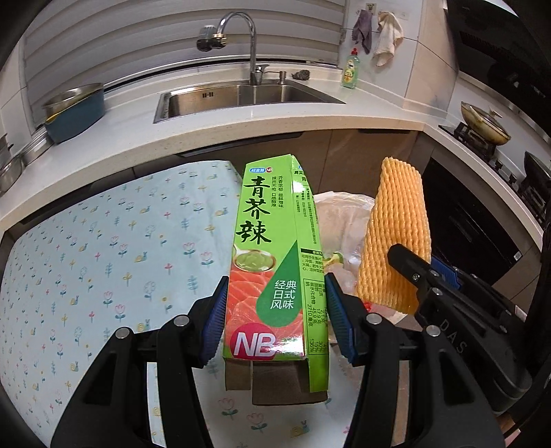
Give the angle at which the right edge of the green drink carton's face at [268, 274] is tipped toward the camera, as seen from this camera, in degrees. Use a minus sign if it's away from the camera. -2
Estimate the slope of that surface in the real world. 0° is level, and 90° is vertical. 4°
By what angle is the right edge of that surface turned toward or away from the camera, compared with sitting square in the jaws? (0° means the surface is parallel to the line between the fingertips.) 3° away
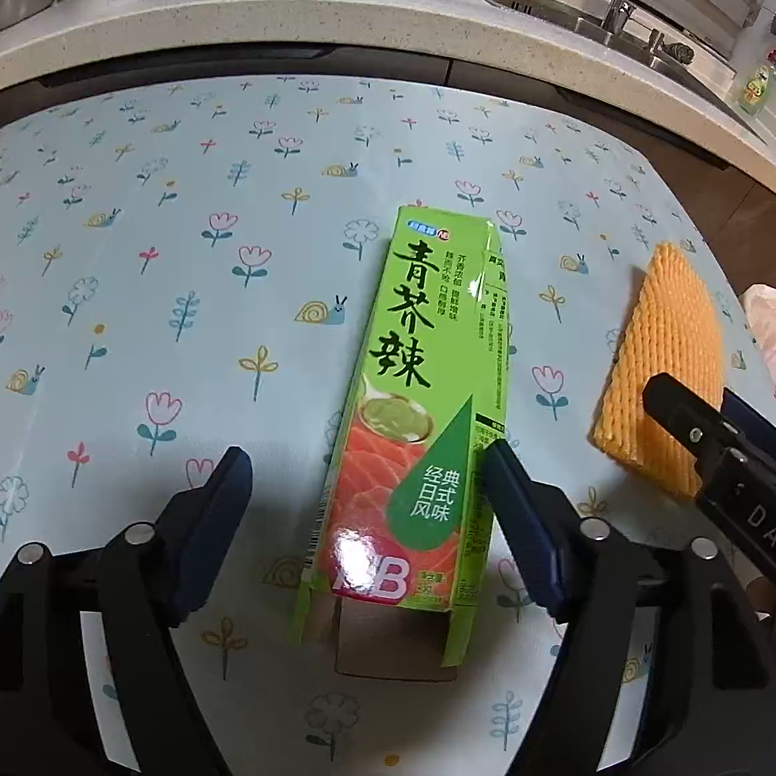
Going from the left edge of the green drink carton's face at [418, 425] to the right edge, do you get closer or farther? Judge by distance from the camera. farther
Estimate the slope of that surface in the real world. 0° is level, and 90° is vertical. 0°
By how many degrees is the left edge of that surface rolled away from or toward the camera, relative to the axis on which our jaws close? 5° toward
